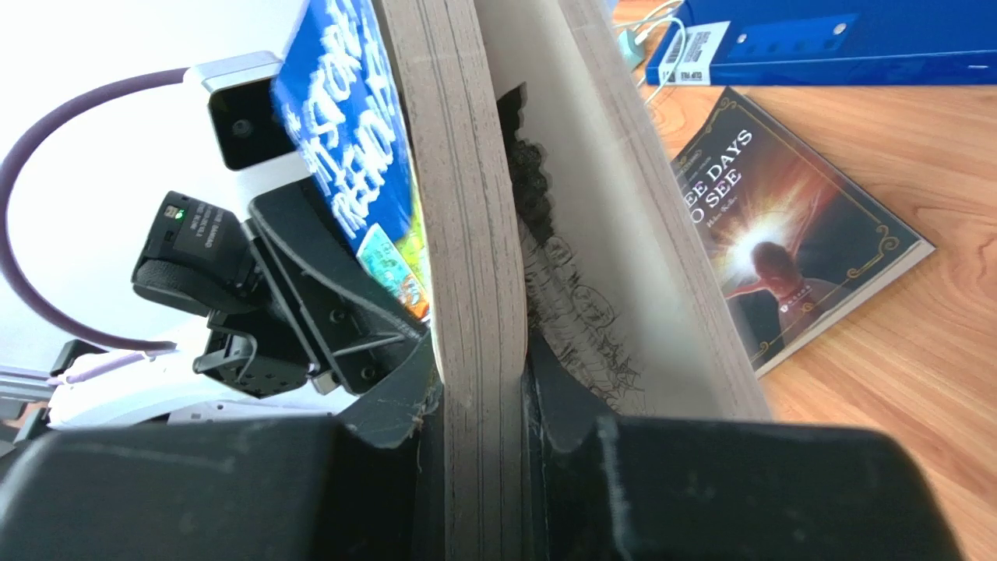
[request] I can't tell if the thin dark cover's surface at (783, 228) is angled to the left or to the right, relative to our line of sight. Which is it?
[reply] to the left
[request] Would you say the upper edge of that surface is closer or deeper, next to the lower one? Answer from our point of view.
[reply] deeper
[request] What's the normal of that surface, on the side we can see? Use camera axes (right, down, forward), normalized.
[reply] [-0.86, -0.24, -0.44]
